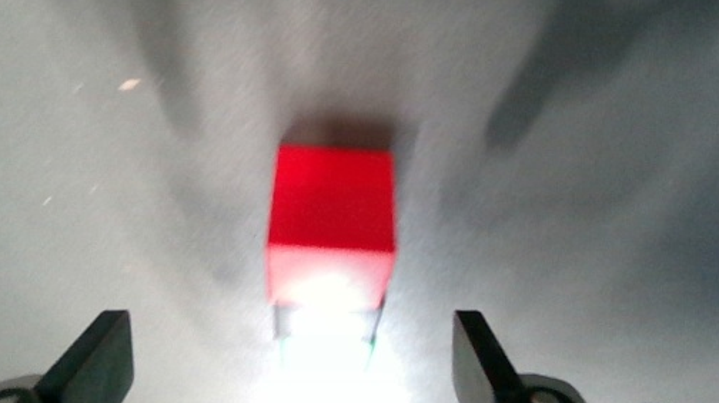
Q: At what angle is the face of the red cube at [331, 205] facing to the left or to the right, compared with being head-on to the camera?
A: to the right by 5°
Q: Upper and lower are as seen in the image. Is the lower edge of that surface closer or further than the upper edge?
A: closer
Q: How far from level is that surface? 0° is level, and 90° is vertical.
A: 84°
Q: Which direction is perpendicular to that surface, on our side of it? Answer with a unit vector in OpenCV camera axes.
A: (0.11, -0.64, -0.76)
